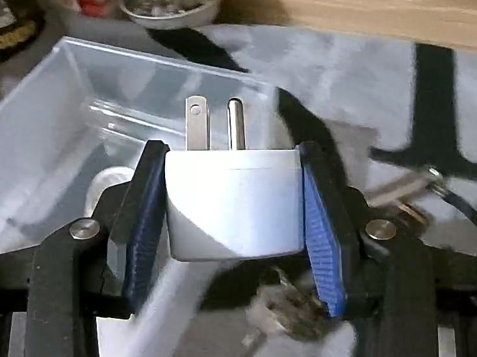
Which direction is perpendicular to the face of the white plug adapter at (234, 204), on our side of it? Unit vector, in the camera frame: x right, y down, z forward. [0.04, 0.07, -1.00]
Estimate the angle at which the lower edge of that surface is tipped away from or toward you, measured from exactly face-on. 8° away from me.
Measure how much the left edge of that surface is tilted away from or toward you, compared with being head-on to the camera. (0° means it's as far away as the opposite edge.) 2° toward me.
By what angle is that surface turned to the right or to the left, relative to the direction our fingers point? 1° to the right.
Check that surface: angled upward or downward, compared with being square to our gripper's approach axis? Upward.
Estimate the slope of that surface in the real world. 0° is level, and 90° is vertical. 39°.
